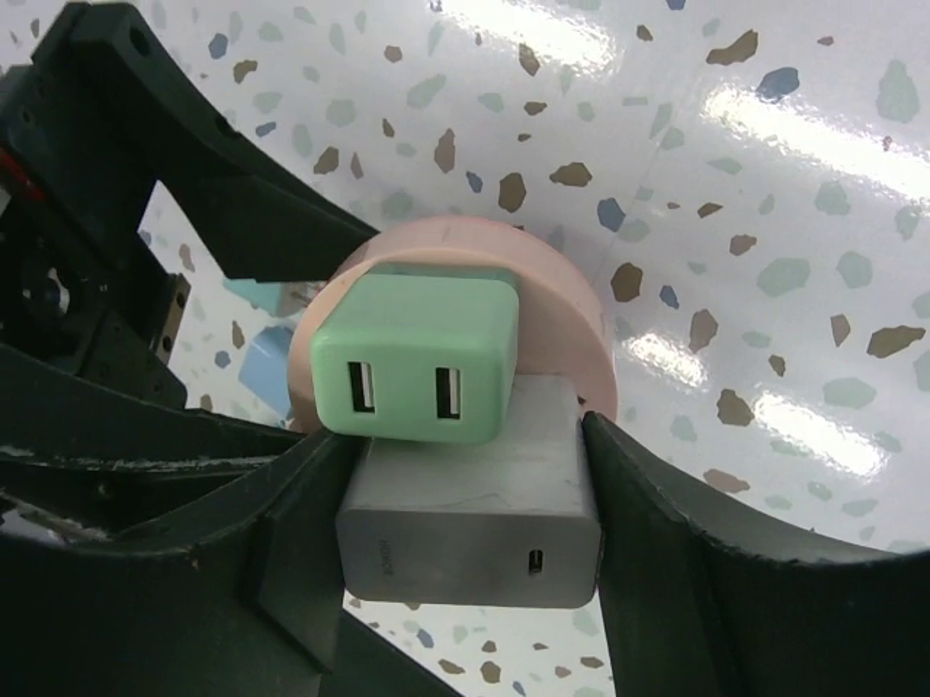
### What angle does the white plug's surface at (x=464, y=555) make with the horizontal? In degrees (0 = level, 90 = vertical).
22 degrees

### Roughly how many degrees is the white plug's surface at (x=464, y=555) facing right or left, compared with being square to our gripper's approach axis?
3 degrees left

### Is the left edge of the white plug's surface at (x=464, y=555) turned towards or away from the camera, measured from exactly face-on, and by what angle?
6 degrees away

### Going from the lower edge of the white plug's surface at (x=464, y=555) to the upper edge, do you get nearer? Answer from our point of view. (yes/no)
yes

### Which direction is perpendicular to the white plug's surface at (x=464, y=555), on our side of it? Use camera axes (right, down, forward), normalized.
x=-0.07, y=0.43, z=-0.90

